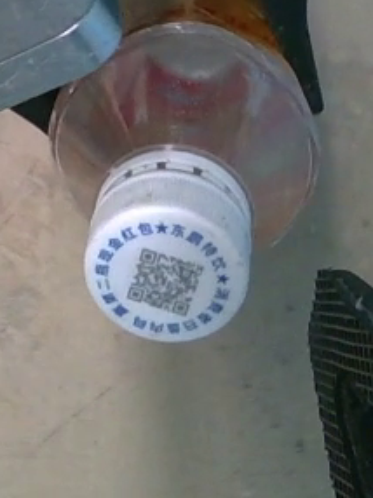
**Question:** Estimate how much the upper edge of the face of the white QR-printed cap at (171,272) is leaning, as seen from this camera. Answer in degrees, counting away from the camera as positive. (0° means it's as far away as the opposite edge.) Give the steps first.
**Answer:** Normal (right, down, forward): [-0.07, 0.56, -0.83]
Result: -36

